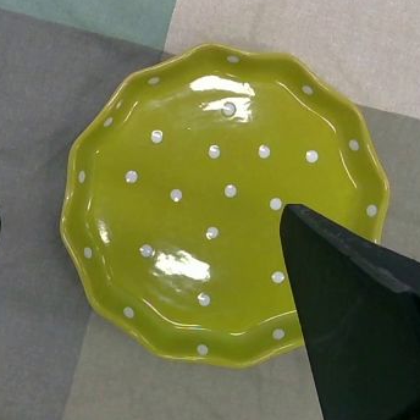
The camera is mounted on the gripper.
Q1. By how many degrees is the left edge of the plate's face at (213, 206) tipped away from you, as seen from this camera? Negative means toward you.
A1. -9

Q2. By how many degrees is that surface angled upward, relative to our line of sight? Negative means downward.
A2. -10

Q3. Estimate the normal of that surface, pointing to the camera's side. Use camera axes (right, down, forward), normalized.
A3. x=0.15, y=0.18, z=-0.97

